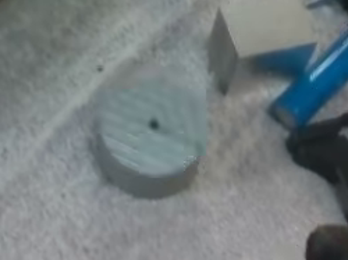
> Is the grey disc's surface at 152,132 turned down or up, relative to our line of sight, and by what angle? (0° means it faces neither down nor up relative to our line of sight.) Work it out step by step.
Normal (right, down, forward): (0.11, -0.41, -0.91)
Result: 24 degrees up
